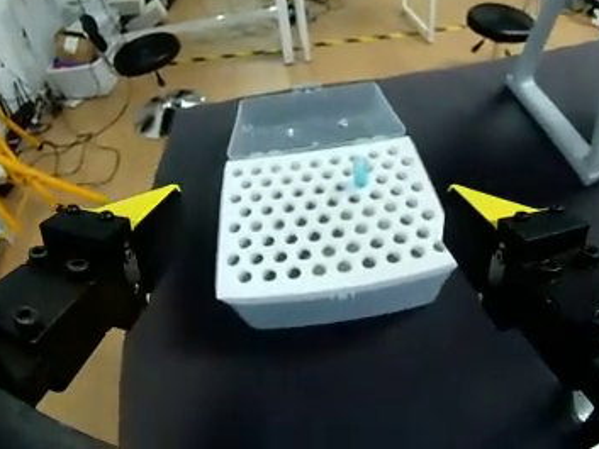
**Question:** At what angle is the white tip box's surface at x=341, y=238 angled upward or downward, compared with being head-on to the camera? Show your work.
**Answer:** Normal (right, down, forward): [-0.09, -0.54, -0.84]
Result: 31 degrees upward

